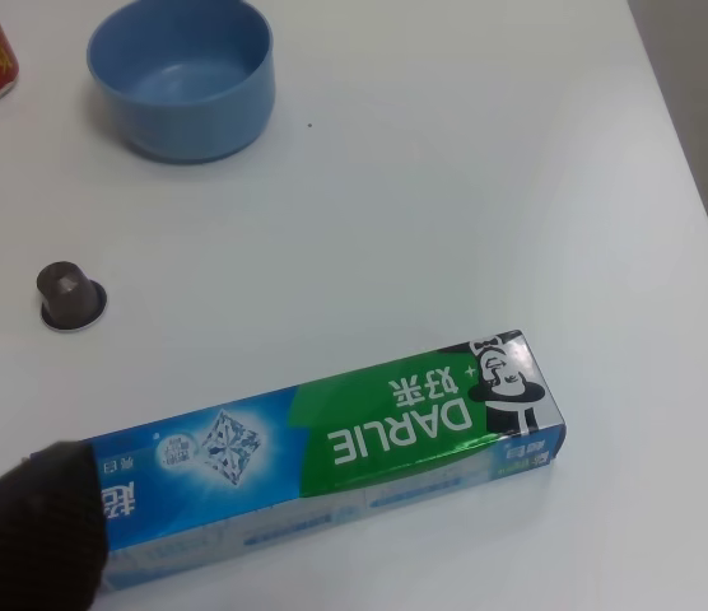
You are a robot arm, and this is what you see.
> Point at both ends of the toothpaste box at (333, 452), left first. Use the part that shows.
(89, 526) and (553, 387)
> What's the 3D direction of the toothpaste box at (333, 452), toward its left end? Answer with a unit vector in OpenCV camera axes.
x=-0.96, y=0.24, z=-0.16
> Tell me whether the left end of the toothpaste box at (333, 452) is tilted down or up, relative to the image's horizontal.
Down.
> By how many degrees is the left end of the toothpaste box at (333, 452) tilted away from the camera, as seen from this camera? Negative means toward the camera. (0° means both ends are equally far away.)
-5
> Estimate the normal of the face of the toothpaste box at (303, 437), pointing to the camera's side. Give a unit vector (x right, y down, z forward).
x=-0.04, y=-0.61, z=-0.79
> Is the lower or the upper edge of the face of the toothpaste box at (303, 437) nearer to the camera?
Lower.
